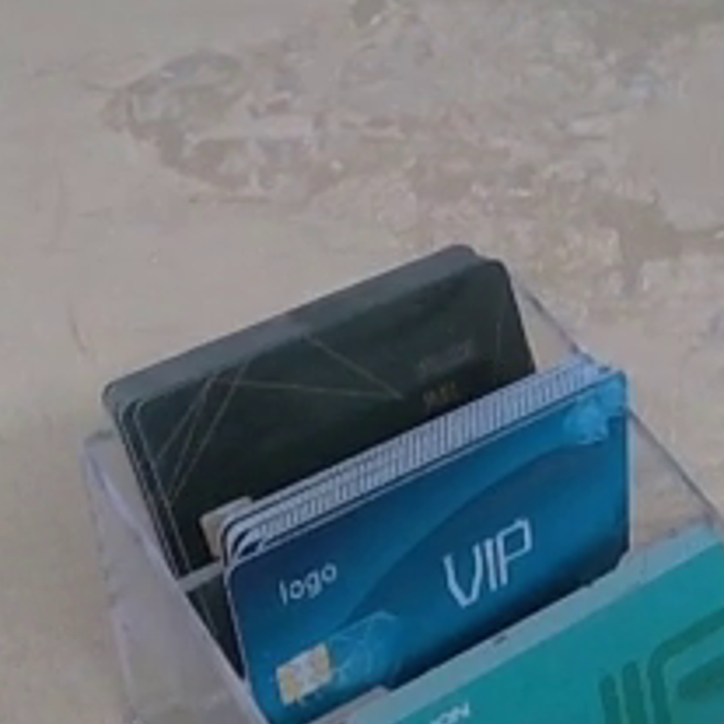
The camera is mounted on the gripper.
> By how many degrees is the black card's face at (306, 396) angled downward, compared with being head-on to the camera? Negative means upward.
0
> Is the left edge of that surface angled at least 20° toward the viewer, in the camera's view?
yep
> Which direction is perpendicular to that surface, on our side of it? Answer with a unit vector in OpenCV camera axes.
x=0.51, y=-0.02, z=-0.86
